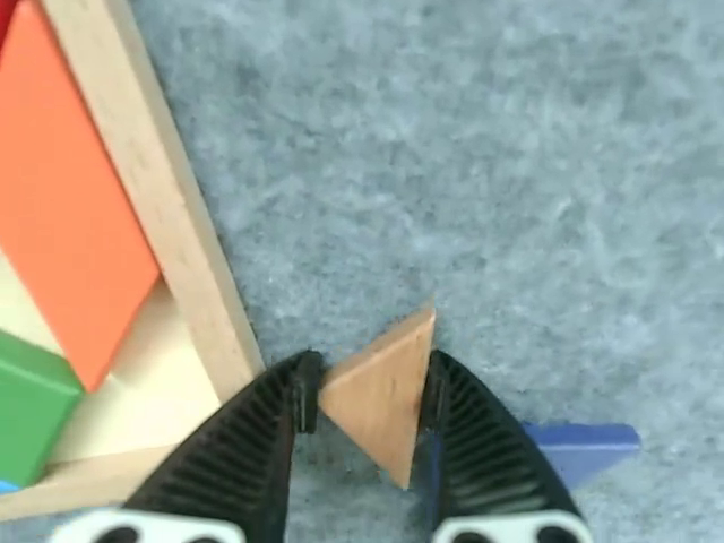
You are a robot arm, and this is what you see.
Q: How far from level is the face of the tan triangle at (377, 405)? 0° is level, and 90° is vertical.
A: 4°
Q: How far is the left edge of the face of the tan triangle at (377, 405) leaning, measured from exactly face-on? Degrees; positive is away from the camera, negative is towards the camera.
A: 5
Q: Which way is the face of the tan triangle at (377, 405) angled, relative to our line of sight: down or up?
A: Down
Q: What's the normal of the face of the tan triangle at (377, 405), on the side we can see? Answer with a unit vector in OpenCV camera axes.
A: (-0.09, 0.46, -0.88)
